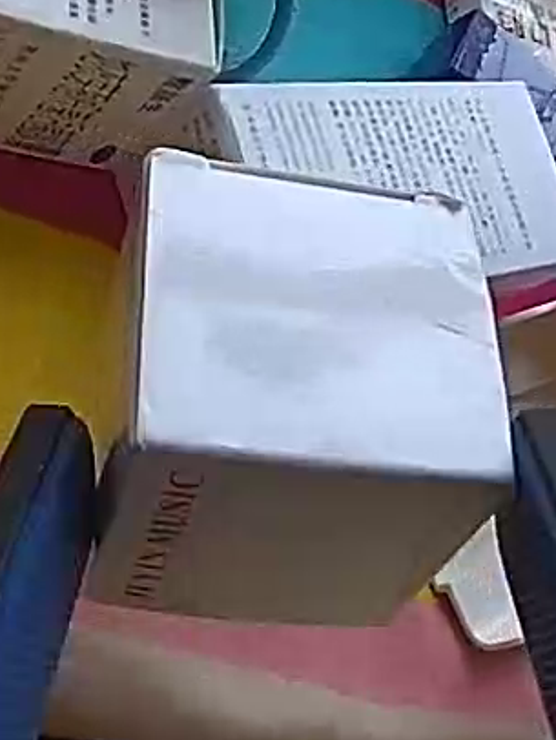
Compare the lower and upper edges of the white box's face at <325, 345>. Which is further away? the upper edge
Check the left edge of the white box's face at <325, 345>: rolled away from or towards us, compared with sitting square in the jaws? towards us
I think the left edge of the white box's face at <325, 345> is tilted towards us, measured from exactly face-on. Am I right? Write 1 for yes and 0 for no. 1
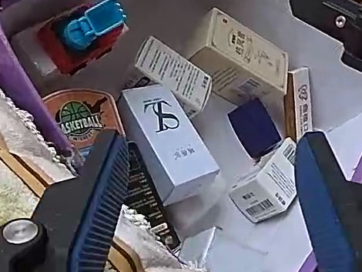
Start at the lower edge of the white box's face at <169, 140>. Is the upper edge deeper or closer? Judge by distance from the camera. deeper
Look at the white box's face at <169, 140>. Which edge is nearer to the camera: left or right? the left edge
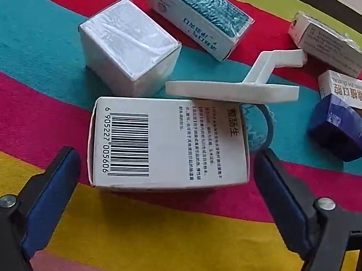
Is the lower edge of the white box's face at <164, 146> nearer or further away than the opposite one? nearer
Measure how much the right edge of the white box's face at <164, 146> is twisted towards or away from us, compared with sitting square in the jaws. 10° away from us
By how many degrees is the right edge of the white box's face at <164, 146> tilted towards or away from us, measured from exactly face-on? 11° away from us
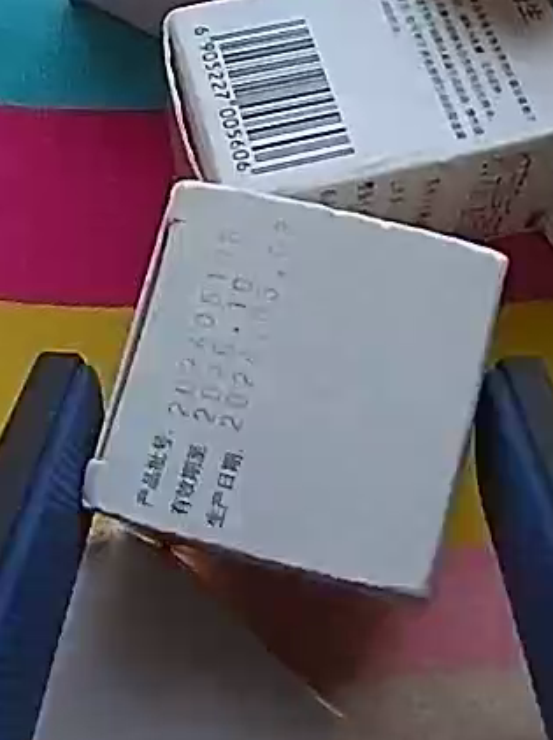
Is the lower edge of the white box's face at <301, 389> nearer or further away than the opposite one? nearer
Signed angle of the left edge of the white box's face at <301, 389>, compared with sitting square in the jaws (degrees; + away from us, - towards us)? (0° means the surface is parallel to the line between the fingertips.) 4
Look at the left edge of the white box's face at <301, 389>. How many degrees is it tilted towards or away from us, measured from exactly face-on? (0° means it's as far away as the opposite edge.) 2° away from us
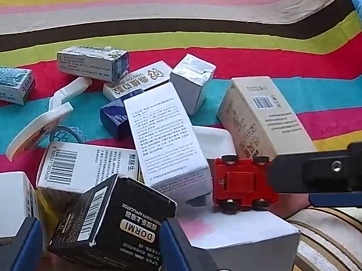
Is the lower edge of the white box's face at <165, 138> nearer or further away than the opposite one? nearer
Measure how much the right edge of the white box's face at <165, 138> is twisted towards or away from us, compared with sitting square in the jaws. 26° towards us
